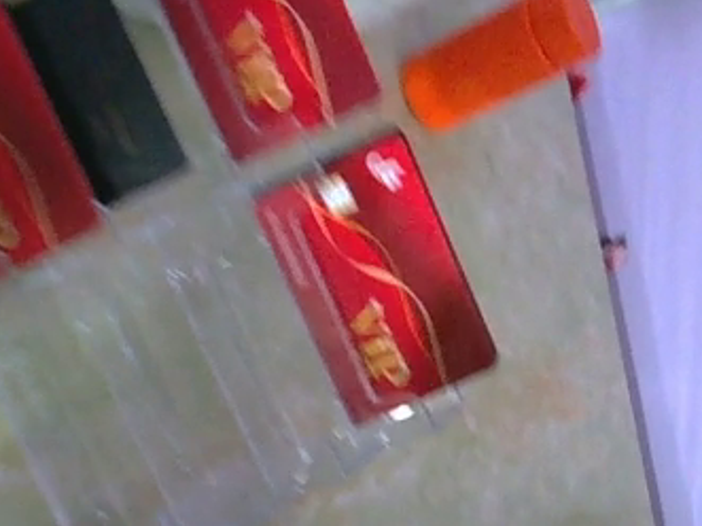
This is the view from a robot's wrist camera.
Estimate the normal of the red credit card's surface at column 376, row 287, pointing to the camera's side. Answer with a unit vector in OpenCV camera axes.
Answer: [0.03, 0.07, -1.00]
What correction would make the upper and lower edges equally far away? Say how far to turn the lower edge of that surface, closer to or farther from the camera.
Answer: turn it 6 degrees closer to the camera
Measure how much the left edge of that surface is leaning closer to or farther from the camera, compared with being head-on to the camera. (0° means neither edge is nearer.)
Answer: 3 degrees closer to the camera
